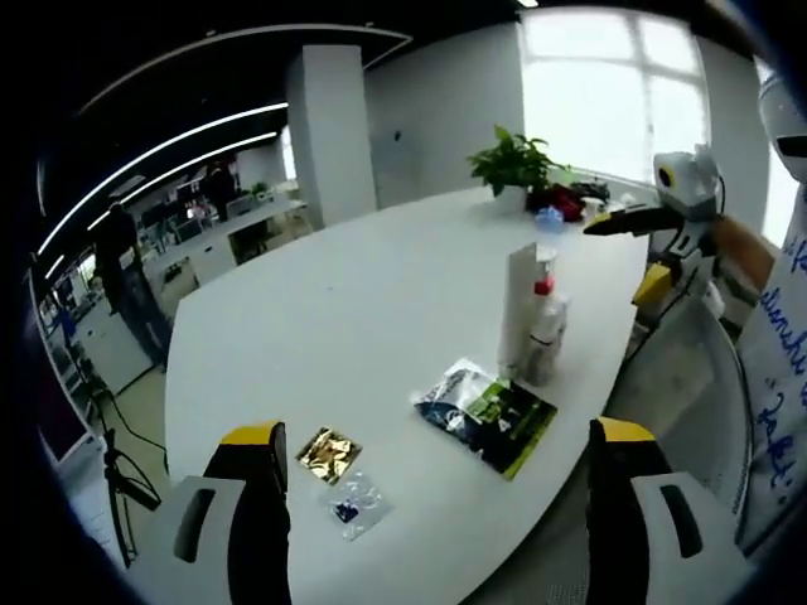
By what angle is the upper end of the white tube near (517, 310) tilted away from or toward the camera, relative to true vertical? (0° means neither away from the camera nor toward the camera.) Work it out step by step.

Ends: upper (524, 242); lower (506, 378)
Axis, lower to upper (right, down, forward): [-0.12, -0.86, -0.50]
Up: [-0.13, -0.84, -0.53]
Result: 2° away

